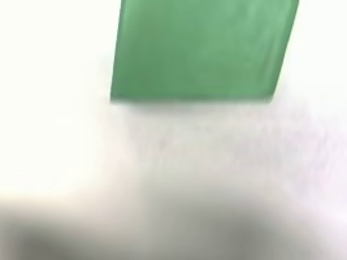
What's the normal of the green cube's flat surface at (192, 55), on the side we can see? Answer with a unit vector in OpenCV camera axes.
(0.01, 0.21, -0.98)

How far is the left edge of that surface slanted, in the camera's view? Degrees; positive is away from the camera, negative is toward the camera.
-2

